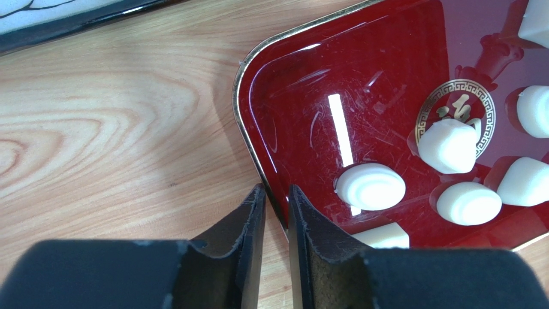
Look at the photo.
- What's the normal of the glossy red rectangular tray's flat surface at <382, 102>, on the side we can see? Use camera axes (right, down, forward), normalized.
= (0.16, 0.21, -0.97)
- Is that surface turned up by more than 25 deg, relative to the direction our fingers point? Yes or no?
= Yes
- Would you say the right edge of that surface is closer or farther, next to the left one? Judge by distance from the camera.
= Farther
